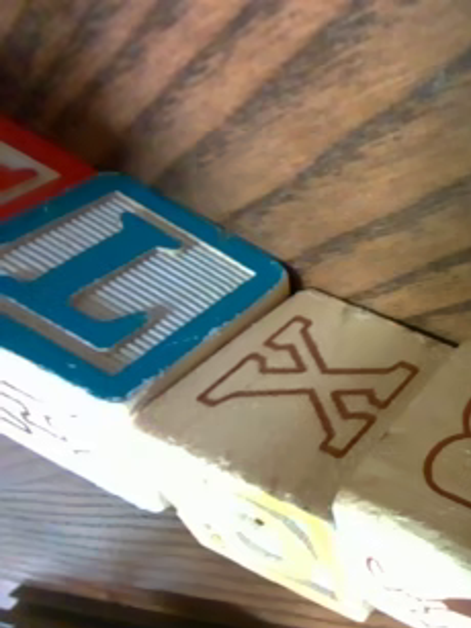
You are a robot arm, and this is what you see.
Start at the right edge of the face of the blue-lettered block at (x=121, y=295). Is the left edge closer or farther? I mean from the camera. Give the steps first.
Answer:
Normal (right, down, forward): [-0.10, -0.55, -0.83]
Result: Farther
